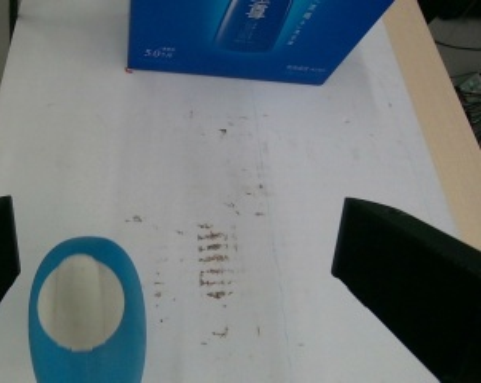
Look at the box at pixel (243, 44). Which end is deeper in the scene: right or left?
The right end

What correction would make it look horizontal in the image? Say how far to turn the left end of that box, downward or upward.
Turn it 2 degrees downward

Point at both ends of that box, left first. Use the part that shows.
(128, 41) and (377, 49)

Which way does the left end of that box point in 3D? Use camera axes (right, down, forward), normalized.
(-0.97, -0.04, -0.25)

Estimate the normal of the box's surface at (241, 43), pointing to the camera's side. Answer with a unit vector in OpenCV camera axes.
(0.07, 0.90, -0.42)

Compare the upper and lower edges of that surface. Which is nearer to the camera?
The upper edge

